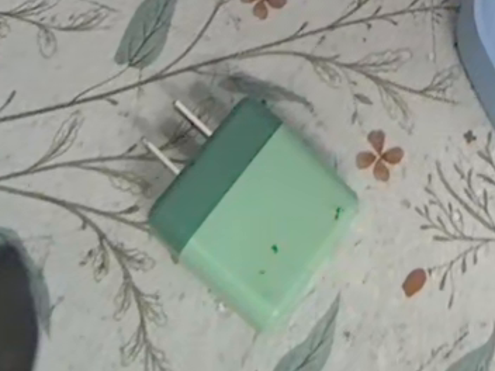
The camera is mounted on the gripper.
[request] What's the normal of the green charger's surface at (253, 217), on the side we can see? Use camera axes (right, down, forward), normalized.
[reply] x=0.04, y=-0.13, z=-0.99
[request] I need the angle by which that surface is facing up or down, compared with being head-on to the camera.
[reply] 6° up
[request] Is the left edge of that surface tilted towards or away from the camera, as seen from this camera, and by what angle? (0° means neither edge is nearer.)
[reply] 3° towards
